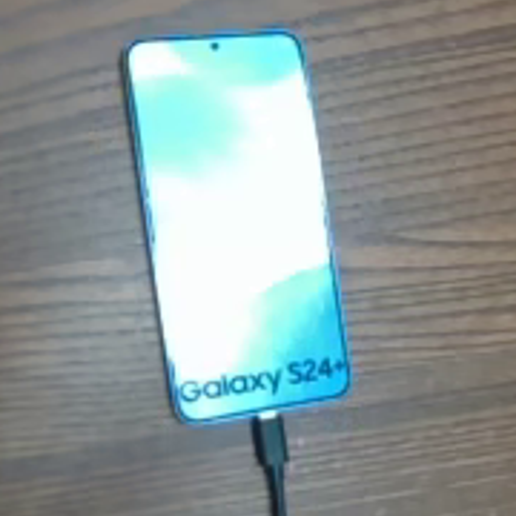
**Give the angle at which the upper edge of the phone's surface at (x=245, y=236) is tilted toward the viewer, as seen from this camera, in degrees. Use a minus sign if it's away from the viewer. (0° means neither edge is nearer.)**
-6

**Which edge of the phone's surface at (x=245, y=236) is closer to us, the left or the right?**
Left

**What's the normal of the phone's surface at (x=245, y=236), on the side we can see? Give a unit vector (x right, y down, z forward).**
[0.20, -0.09, -0.98]

